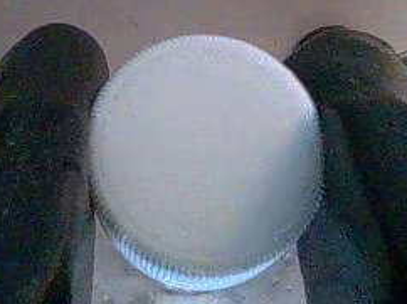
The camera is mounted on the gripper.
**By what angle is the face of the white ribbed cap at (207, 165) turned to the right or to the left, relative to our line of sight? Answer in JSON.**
{"direction": "right", "degrees": 6}

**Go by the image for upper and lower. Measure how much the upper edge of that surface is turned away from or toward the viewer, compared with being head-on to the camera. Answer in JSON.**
{"direction": "away", "degrees": 11}

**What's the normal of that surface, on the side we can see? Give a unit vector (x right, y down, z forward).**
x=0.09, y=-0.20, z=-0.98

